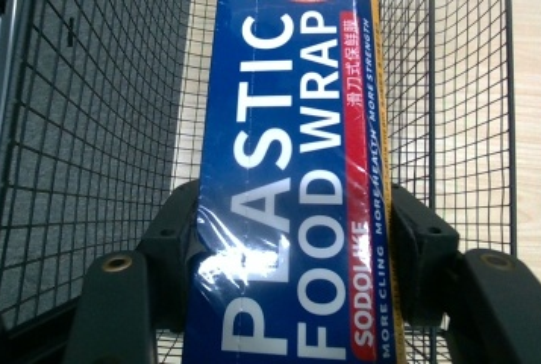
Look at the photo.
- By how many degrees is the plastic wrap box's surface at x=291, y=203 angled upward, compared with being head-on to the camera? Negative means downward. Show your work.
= Normal (right, down, forward): [-0.05, -0.30, -0.95]
Result: 14
